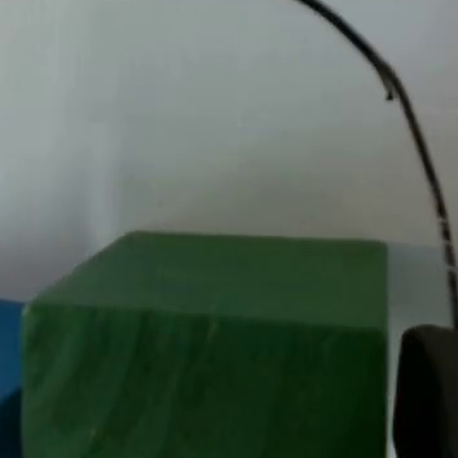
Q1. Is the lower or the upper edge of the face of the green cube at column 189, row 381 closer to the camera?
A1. the upper edge

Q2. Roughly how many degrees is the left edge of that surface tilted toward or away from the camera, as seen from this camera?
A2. 16° away from the camera

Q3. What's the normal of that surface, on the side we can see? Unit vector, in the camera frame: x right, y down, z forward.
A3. x=-0.21, y=0.07, z=-0.97

